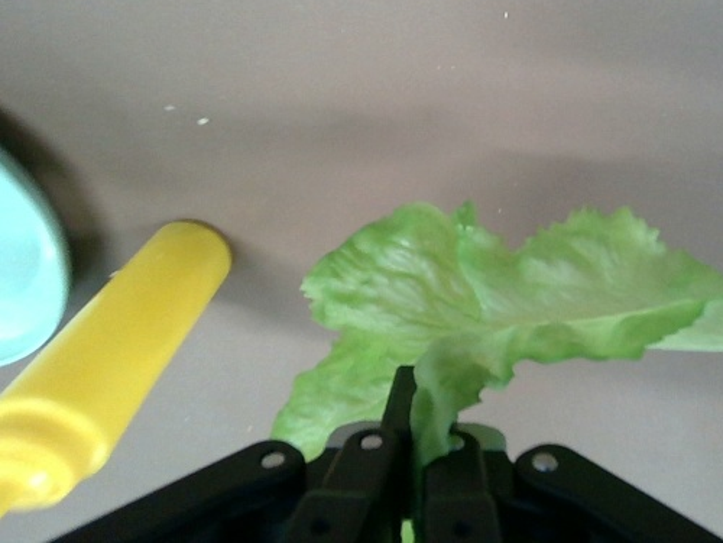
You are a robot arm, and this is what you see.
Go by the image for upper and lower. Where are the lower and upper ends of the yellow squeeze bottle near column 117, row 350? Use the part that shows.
column 0, row 514 and column 205, row 225
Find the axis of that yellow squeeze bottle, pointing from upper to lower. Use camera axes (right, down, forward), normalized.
[-0.15, 0.63, -0.76]
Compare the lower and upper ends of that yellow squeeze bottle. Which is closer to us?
The lower end.
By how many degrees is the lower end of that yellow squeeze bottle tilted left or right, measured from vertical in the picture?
35 degrees left.
